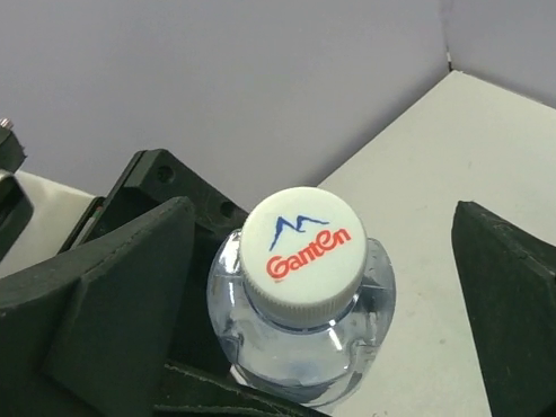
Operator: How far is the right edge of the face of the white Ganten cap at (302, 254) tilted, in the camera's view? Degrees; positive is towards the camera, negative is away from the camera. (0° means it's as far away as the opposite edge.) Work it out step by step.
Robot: Normal (right, down, forward): [-0.05, -0.37, -0.93]
Result: 1
